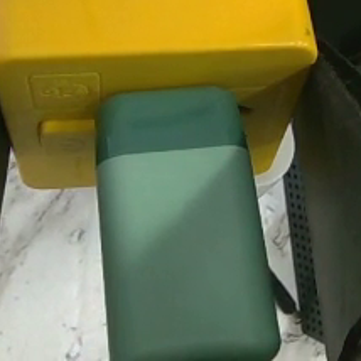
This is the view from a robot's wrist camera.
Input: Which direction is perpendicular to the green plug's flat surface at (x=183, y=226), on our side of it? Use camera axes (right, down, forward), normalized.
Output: (0.07, -0.38, -0.92)
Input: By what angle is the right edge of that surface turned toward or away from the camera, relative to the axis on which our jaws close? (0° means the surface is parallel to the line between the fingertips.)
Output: 4° away.
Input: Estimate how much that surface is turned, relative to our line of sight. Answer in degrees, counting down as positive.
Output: -19
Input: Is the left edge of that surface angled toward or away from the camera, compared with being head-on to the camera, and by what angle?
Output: 4° toward.
